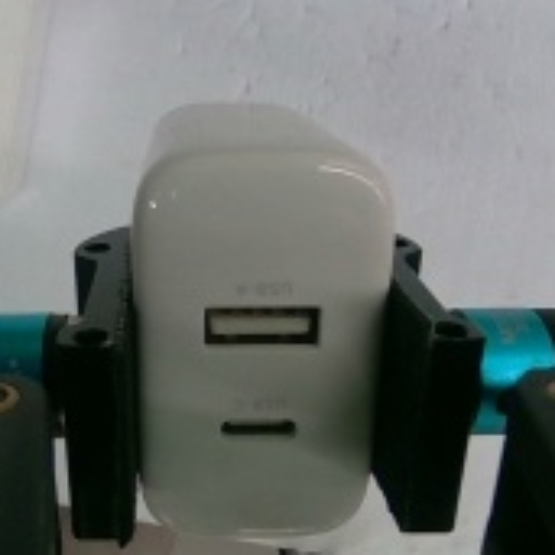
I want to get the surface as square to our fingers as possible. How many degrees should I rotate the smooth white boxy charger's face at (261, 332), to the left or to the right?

0°

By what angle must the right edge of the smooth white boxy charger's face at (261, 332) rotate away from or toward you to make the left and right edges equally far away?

turn it toward me by 8°

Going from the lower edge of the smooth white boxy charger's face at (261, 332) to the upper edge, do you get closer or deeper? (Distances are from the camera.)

closer

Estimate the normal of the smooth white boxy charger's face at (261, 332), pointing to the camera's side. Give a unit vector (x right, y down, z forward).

[0.15, 0.28, -0.95]

